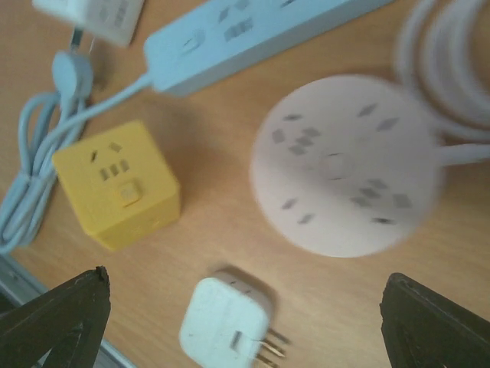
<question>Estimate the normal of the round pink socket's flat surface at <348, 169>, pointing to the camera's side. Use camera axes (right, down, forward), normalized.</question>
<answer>x=-0.39, y=0.01, z=-0.92</answer>
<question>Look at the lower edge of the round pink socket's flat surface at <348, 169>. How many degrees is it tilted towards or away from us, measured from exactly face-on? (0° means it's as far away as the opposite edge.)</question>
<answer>Towards by 2 degrees</answer>
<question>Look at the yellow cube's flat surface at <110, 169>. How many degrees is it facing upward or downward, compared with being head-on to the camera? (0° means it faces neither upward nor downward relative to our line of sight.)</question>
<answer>Up by 25 degrees</answer>
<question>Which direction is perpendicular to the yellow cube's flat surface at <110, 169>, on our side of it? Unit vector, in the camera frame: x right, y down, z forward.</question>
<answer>x=0.23, y=-0.38, z=-0.90</answer>
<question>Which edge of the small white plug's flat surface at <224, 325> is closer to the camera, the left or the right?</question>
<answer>Right</answer>
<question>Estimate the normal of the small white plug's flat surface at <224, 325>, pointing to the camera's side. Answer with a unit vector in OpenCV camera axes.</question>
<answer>x=-0.36, y=0.02, z=-0.93</answer>
